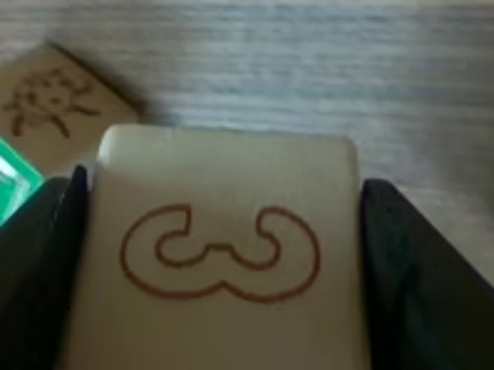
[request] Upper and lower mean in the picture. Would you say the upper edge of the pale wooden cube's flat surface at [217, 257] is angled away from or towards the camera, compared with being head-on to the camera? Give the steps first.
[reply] Normal (right, down, forward): [0.04, -0.52, -0.85]
Result: Away from the camera.
